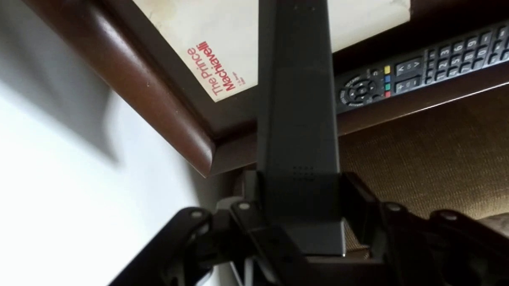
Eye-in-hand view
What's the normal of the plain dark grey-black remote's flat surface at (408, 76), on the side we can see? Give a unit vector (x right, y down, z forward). x=0.08, y=0.72, z=-0.69
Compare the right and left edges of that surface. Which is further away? Right
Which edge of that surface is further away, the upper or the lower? Lower
